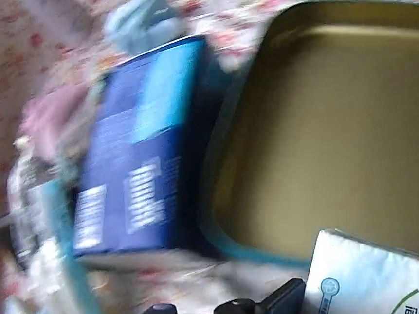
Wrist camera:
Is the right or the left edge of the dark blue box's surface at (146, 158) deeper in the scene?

The left edge

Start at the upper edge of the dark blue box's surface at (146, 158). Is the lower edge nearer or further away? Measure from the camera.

Nearer

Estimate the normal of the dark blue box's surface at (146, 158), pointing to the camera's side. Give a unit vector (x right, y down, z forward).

[-0.46, -0.39, -0.80]

